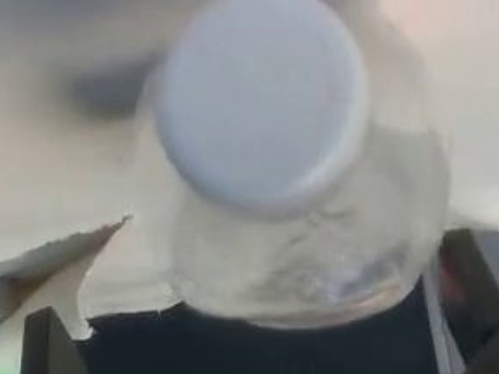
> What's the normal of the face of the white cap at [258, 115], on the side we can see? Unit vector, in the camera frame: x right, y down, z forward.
(-0.17, -0.10, -0.98)
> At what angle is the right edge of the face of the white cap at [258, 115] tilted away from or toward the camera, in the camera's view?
Toward by 9°.
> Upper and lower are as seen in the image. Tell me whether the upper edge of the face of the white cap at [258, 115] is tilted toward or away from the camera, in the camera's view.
Away.
